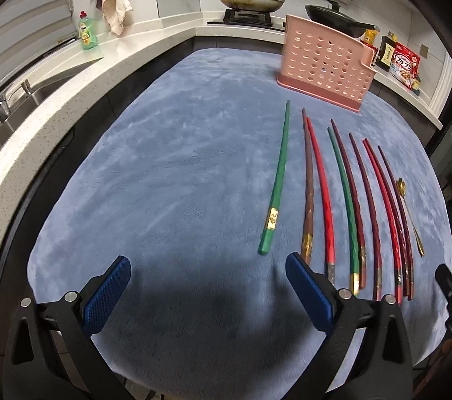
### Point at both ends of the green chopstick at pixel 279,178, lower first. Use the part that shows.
262,254 and 288,100

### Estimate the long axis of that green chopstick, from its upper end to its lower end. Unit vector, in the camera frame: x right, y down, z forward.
(-0.31, 0.80, -0.52)

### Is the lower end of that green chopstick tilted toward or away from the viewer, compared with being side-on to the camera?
toward

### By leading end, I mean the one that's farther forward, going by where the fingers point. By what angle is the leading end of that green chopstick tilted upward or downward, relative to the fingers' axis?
up by 44 degrees

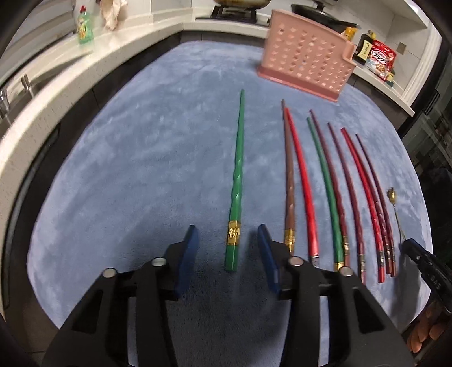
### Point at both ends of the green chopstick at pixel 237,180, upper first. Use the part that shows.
242,89 and 230,271

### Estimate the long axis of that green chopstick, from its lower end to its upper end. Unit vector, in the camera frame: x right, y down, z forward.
(0.09, -0.85, 0.52)

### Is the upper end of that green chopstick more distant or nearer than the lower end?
more distant

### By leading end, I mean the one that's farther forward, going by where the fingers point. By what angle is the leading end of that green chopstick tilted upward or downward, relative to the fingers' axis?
up by 43 degrees

